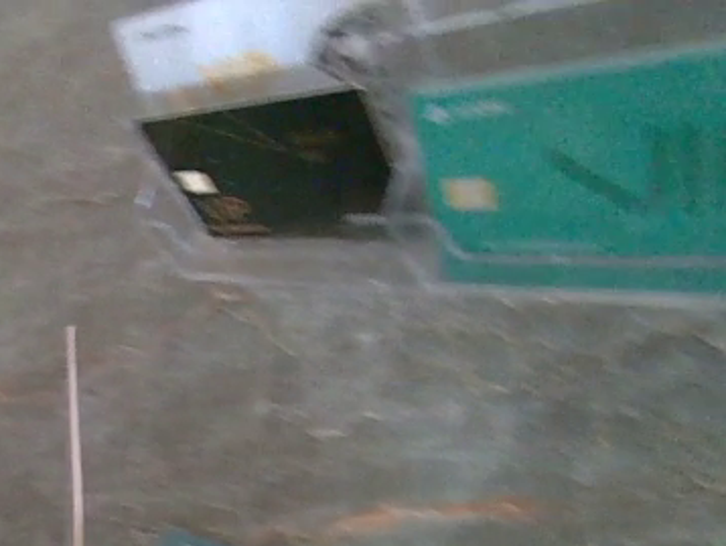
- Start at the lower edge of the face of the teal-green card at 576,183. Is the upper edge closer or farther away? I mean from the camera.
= closer
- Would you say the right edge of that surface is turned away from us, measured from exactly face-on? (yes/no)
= no
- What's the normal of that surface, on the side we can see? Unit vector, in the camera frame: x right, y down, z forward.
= [-0.46, 0.58, -0.67]
